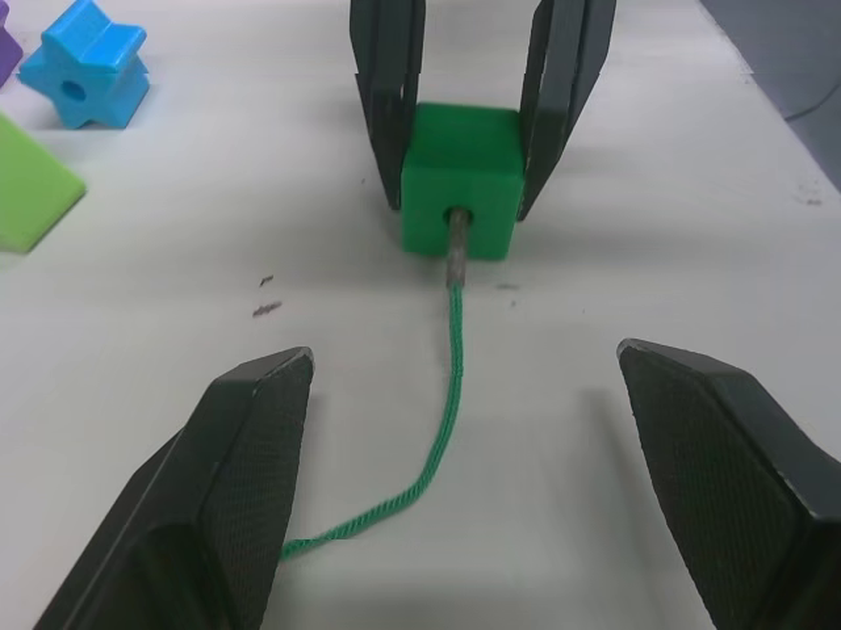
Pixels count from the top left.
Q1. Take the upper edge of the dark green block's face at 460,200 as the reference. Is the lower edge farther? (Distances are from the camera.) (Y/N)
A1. Y

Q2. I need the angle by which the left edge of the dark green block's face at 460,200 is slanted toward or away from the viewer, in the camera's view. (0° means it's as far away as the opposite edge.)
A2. 5 deg away from the viewer

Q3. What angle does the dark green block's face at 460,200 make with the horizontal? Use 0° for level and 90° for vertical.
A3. 89 deg

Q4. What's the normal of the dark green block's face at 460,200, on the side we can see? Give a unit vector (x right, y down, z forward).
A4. x=-0.12, y=0.79, z=-0.60

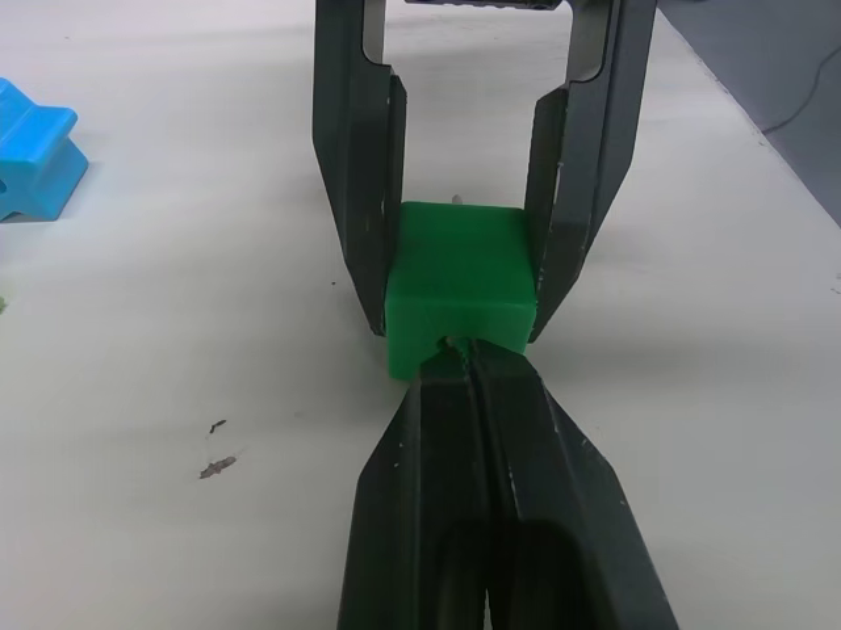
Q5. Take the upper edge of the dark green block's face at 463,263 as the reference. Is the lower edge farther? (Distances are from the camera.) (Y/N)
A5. N

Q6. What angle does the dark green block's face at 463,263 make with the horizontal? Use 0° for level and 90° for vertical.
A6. 4 deg

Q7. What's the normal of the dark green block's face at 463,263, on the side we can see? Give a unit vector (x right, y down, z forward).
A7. x=0.03, y=-0.61, z=-0.79

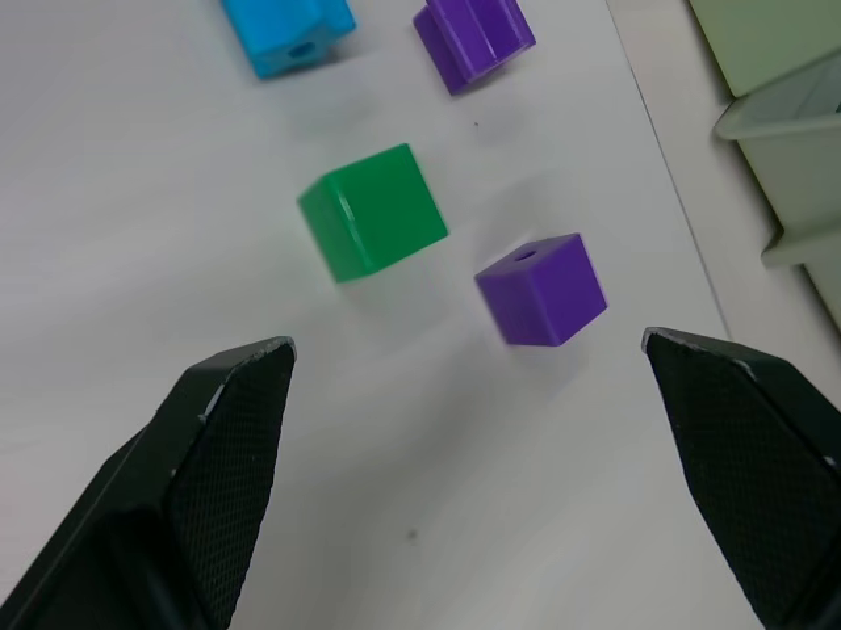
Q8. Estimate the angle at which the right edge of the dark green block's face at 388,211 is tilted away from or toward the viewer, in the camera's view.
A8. 22 deg away from the viewer

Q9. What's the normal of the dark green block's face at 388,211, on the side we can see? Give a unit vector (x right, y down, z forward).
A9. x=0.42, y=-0.01, z=-0.91

